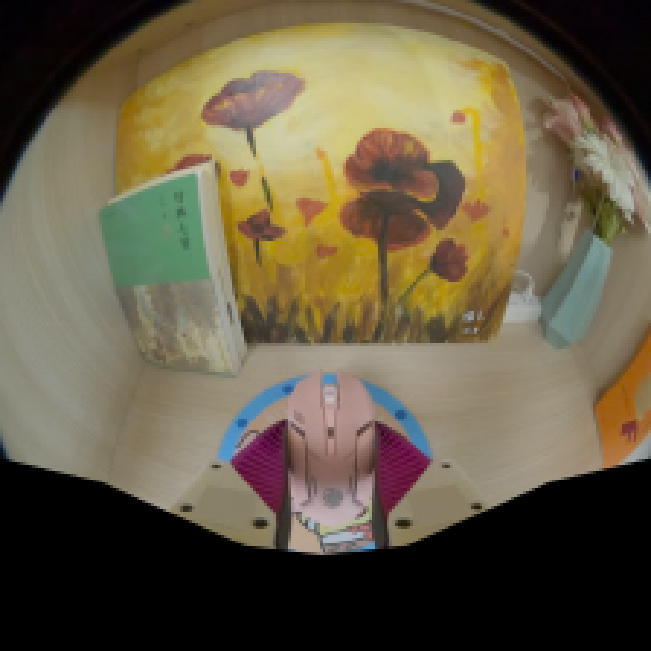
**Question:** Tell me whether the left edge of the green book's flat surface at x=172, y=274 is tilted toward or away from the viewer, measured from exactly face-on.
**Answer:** away

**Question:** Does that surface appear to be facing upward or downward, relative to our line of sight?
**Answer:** down

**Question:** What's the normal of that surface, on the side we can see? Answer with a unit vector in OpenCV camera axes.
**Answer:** [-0.08, 0.54, -0.84]

